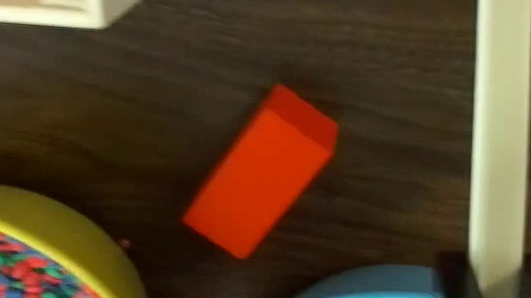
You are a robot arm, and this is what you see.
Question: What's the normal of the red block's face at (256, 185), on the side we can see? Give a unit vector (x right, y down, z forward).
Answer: (-0.18, 0.38, -0.91)

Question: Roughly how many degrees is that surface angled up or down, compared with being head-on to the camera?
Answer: 26° down

